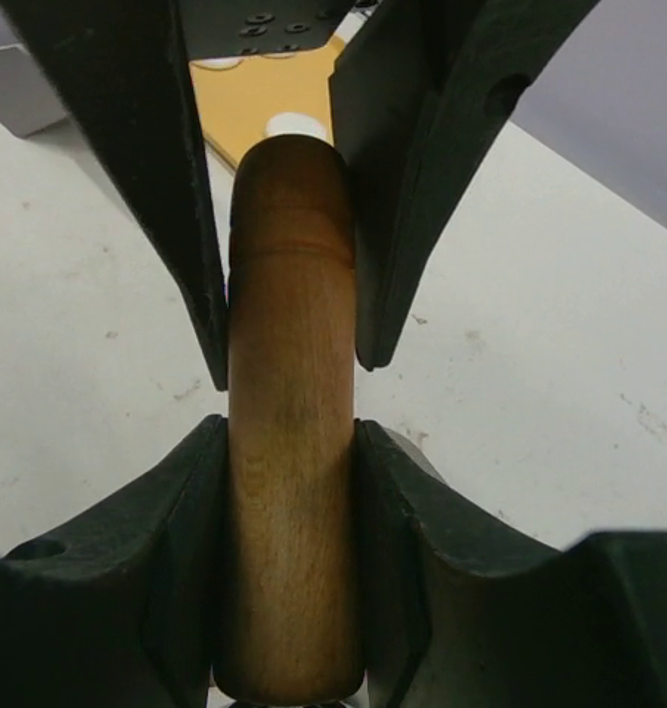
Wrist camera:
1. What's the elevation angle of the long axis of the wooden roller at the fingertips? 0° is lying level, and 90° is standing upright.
21 degrees
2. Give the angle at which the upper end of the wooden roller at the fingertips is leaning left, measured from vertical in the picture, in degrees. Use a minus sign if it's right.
-1
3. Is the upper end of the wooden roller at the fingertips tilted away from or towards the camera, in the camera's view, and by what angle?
Away by 17 degrees
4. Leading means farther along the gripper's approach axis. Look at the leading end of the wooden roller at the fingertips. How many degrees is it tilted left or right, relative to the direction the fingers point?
0 degrees
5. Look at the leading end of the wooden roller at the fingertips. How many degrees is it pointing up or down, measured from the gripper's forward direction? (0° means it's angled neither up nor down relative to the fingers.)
Up by 21 degrees
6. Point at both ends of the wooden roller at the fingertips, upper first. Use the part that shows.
[294, 136] and [288, 704]
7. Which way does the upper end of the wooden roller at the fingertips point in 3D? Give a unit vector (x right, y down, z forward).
x=-0.01, y=-0.94, z=0.33
